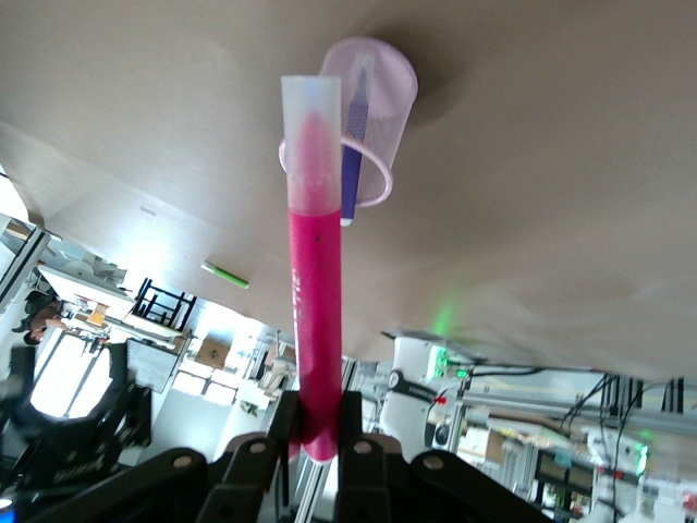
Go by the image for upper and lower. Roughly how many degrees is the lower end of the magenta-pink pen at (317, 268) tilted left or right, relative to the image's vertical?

right by 2 deg

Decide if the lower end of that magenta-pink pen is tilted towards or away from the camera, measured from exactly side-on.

away from the camera

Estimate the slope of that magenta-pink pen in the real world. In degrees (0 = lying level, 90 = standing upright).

43 deg

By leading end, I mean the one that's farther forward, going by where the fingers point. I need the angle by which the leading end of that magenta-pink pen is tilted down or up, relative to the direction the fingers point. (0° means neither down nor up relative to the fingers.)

down by 74 deg

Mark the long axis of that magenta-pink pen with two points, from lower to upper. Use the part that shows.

(323, 461) and (311, 76)

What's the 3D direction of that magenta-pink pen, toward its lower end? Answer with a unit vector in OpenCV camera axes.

[0.00, 0.92, 0.38]

